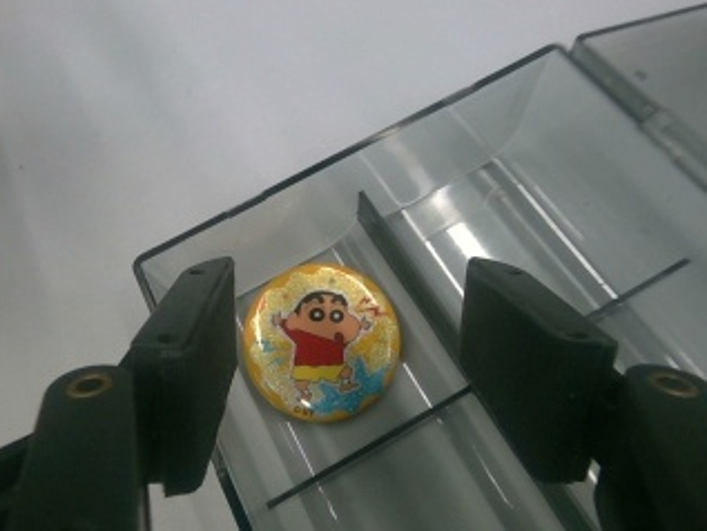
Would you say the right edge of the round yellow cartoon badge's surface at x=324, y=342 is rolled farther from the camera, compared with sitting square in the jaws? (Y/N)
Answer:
N
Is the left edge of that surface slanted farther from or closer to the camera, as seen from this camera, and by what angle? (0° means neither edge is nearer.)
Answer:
farther by 5 degrees
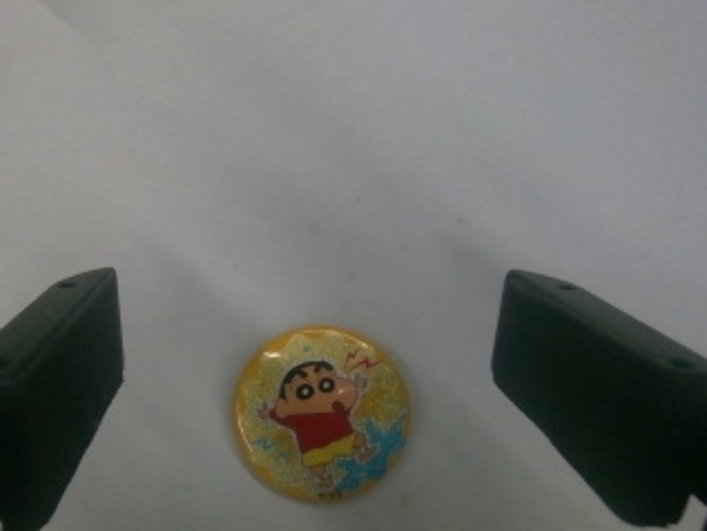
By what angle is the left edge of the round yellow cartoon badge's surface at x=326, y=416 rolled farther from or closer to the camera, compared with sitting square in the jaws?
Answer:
farther by 1 degree
